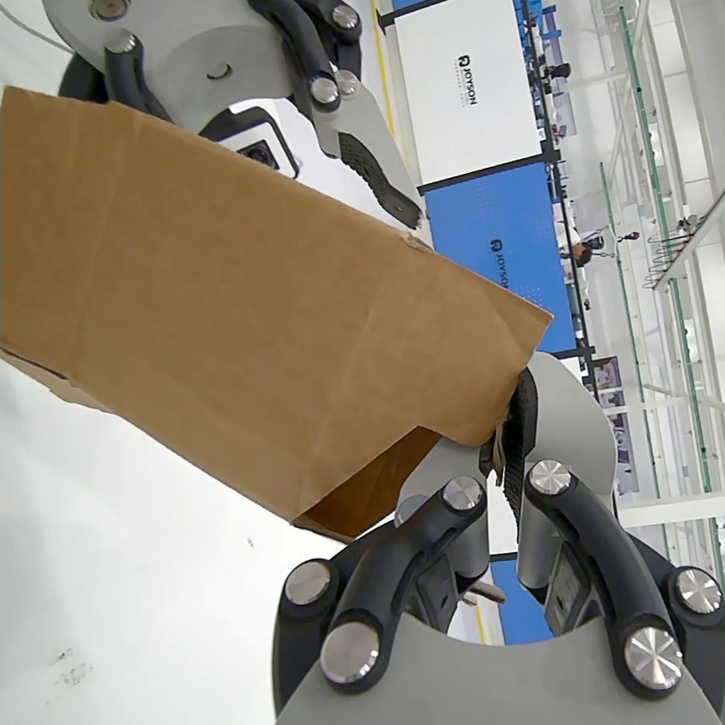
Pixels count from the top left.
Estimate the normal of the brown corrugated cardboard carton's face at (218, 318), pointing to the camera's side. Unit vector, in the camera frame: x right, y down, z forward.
[-0.39, 0.11, -0.92]

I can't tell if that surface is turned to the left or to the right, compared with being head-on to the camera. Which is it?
To the left

